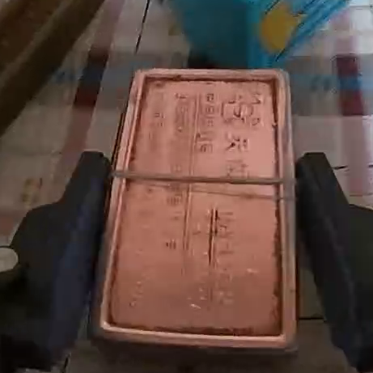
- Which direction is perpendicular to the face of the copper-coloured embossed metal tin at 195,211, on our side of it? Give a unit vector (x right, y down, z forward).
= [-0.10, -0.41, -0.91]
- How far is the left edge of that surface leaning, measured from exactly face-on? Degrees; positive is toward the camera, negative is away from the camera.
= -5
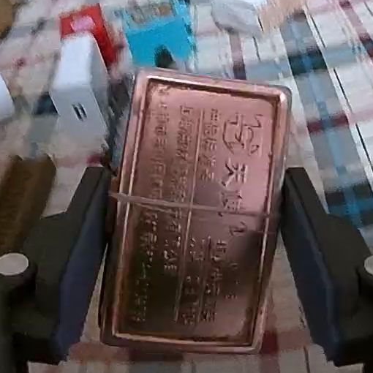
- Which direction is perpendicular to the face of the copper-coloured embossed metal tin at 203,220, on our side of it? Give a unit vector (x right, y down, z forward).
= [0.05, -0.03, -1.00]
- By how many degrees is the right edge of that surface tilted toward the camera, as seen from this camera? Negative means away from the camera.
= -5
